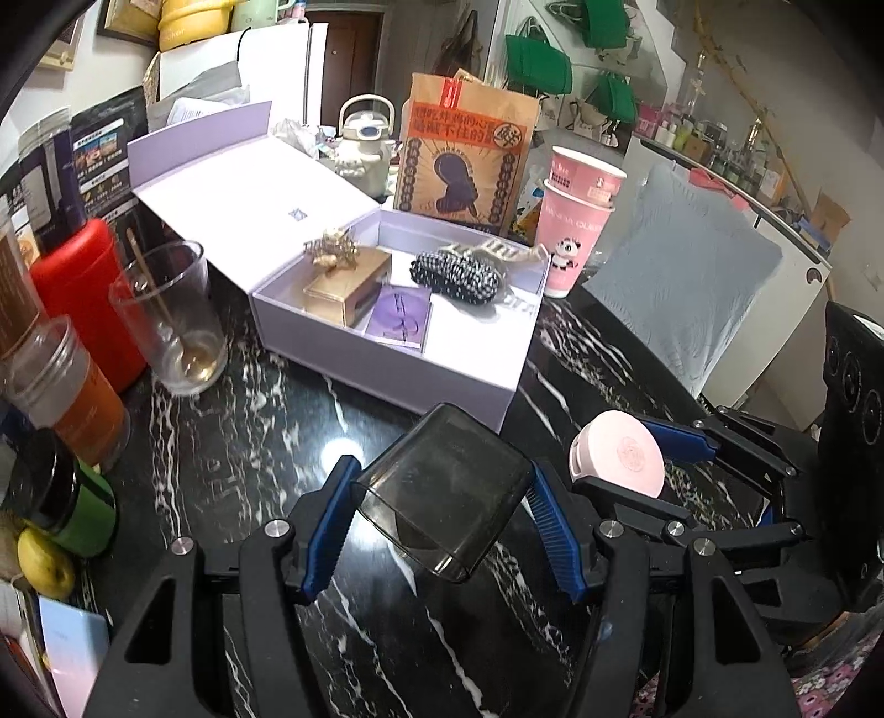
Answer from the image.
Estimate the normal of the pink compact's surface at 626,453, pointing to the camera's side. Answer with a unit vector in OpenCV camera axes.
[0.21, -0.64, -0.74]
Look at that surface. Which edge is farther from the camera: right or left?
right
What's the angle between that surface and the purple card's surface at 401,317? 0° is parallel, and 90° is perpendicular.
5°
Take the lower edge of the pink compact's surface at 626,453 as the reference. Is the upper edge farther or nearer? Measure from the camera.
farther
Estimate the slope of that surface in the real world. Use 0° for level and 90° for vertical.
6°
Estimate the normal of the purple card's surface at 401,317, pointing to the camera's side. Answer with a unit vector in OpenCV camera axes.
[0.14, -0.69, -0.71]
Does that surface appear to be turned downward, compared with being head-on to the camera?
no
